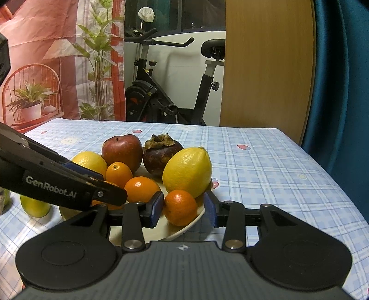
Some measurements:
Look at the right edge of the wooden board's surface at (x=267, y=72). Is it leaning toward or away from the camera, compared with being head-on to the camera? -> Toward.
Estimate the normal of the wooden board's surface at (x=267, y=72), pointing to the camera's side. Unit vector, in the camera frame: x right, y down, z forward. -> [-0.60, 0.35, -0.72]
